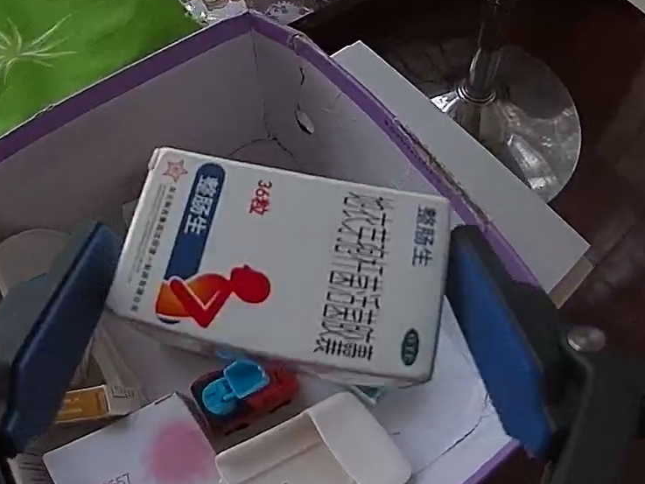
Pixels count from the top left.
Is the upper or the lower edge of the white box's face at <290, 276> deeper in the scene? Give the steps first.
Normal (right, down, forward): [0.10, -0.28, -0.95]
Result: upper
